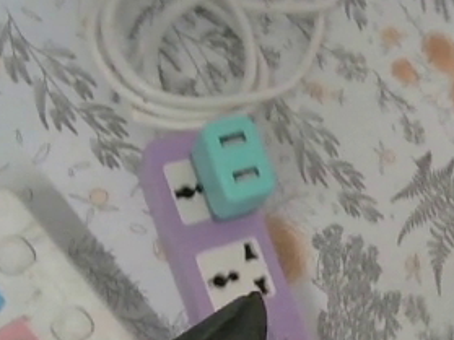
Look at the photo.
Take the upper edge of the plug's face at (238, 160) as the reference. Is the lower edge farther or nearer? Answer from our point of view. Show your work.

Normal (right, down, forward): (0.19, -0.27, -0.94)
Result: Nearer.

